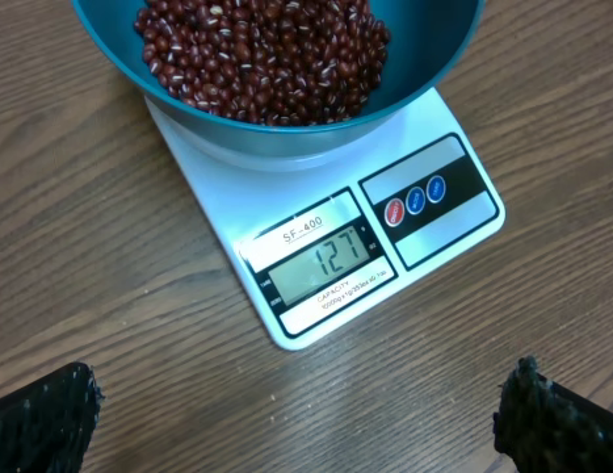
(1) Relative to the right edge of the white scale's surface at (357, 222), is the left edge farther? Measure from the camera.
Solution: no
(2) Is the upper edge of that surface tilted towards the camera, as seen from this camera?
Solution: no
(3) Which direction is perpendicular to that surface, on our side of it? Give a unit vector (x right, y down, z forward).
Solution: [0.16, -0.13, -0.98]
